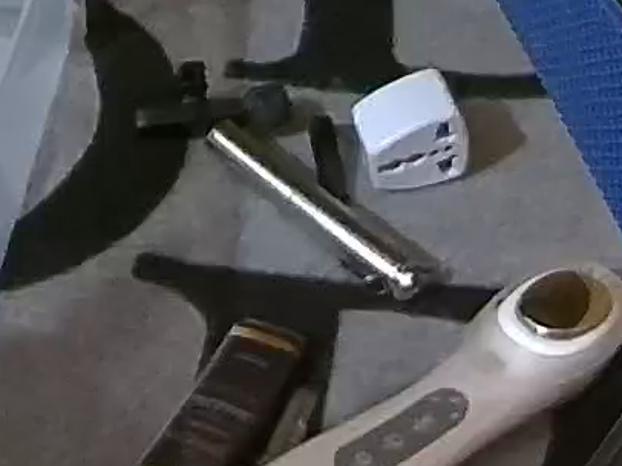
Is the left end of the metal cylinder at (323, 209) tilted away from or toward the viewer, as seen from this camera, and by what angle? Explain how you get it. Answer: Ends: left (217, 122); right (431, 291)
Axis, right to left (right, down, forward): [-0.69, -0.61, 0.40]
Result: Away by 25°.
